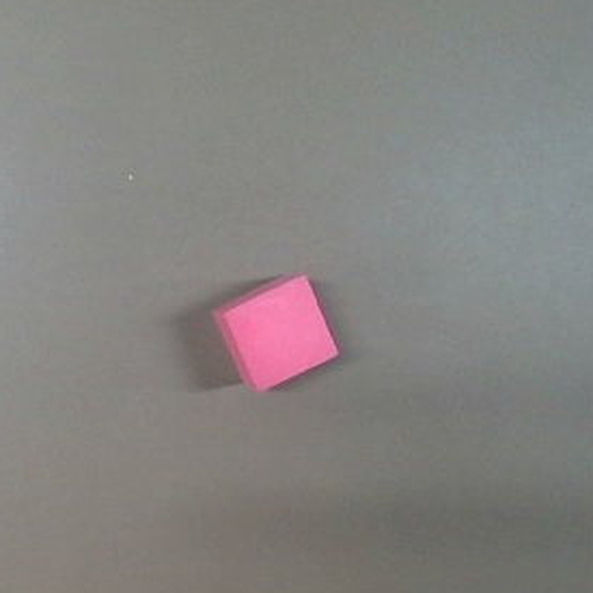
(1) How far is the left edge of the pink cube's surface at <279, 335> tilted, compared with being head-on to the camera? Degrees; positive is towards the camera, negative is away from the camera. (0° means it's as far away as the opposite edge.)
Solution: 10
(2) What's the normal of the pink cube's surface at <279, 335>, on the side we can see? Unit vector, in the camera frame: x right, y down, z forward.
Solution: x=0.19, y=0.00, z=-0.98
